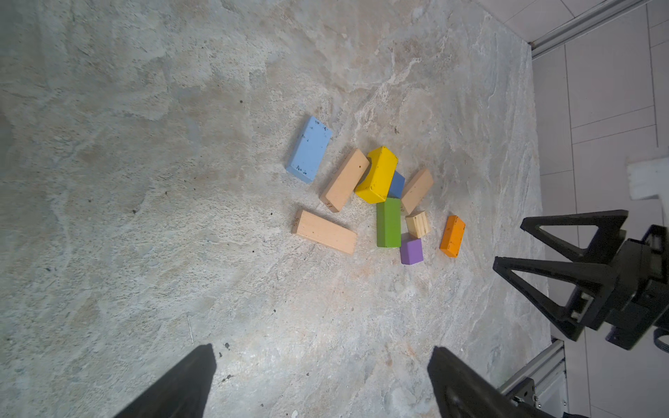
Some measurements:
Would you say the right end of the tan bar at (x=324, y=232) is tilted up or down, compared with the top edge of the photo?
Down.
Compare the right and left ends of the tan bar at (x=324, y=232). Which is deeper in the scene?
Right.
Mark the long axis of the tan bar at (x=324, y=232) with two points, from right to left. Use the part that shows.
(x=355, y=246) and (x=294, y=219)
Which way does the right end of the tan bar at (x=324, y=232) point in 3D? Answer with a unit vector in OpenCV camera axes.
[0.79, 0.38, 0.48]
